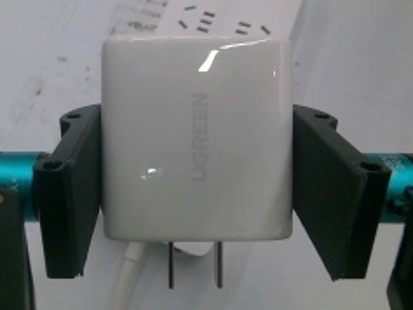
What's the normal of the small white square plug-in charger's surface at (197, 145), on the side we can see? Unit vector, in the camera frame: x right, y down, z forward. (0.14, 0.09, -0.99)
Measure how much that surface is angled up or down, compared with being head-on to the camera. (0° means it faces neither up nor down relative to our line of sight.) Down by 4 degrees
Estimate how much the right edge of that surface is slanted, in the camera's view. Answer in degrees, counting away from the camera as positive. 7
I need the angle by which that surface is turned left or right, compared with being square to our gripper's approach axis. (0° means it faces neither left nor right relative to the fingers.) Right by 1 degree
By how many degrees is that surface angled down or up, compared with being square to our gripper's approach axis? Up by 16 degrees
